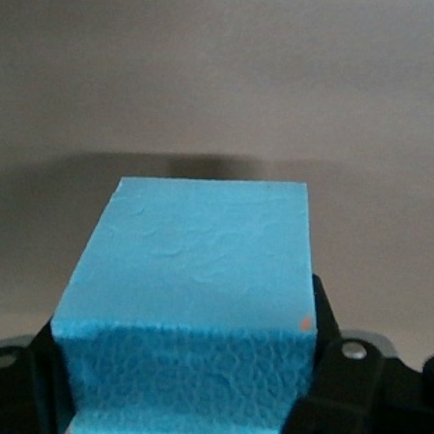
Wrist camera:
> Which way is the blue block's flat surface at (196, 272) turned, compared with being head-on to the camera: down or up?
up
